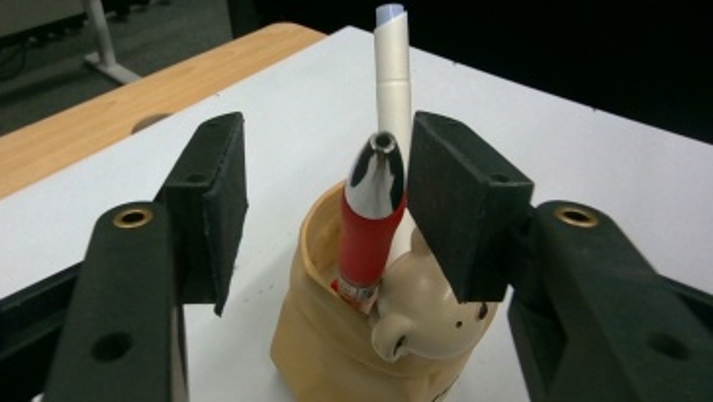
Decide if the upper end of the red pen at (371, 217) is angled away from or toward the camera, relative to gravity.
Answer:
toward
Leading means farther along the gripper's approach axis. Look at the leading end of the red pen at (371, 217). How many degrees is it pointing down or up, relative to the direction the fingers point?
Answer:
51 degrees down
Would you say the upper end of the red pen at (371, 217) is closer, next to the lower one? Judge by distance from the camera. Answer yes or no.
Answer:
yes
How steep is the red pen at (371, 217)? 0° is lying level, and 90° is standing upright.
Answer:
73 degrees
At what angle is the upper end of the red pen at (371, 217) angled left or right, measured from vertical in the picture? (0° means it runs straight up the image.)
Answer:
11 degrees right
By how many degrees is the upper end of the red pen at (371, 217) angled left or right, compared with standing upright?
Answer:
0 degrees
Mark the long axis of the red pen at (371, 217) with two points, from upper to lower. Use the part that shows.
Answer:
(388, 132) and (354, 304)
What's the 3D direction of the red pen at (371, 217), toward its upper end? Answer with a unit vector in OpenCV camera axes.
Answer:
[0.06, -0.49, -0.87]
